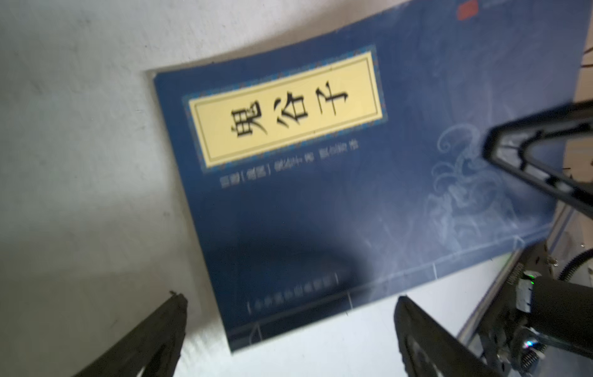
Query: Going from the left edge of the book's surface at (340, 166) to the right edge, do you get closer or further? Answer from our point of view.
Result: Further.
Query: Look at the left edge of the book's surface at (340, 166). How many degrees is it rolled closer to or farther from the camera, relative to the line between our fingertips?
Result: Closer to the camera by 3°.
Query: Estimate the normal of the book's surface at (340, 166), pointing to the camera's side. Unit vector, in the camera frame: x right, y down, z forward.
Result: [0.09, 0.10, -0.99]
